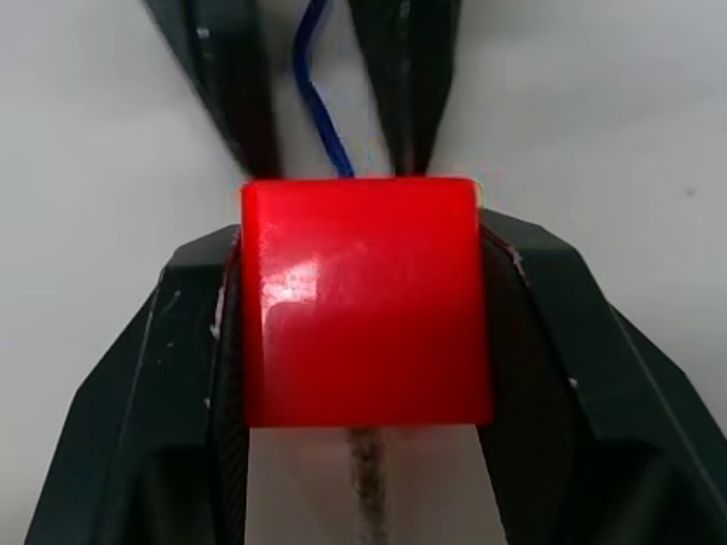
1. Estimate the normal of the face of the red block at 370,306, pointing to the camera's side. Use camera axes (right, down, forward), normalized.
(0.07, -0.14, -0.99)
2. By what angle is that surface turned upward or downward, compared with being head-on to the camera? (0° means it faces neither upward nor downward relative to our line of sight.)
6 deg up
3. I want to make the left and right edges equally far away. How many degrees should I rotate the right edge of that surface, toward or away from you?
Turn it 4 deg toward me
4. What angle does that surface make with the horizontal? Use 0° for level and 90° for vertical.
6 deg
